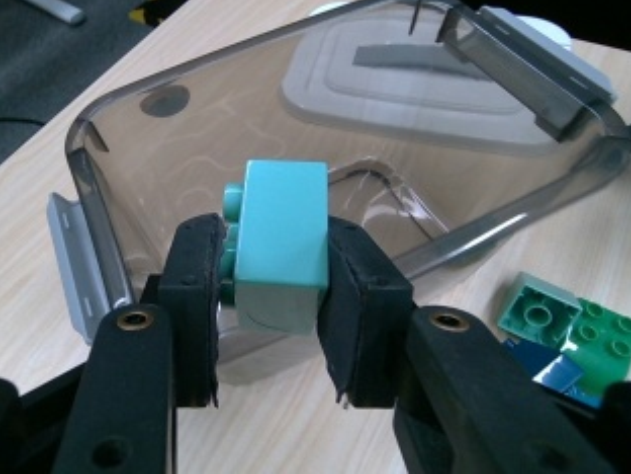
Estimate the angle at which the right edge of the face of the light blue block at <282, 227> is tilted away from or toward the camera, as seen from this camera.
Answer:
5° away
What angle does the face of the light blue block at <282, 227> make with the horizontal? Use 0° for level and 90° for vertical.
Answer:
5°
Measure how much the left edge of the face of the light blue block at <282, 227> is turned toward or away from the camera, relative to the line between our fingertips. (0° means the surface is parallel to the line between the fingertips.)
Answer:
1° away
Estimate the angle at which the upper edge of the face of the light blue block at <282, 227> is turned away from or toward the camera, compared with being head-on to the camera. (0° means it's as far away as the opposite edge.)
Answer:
33° away
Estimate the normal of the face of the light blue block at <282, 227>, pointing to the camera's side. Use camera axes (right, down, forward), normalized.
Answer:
x=0.14, y=-0.52, z=-0.84
